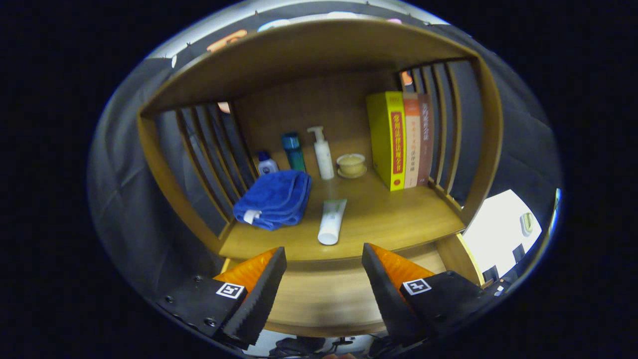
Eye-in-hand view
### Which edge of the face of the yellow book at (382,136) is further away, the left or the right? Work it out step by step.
Normal (right, down, forward): (-0.98, 0.19, 0.06)
Result: The left edge.

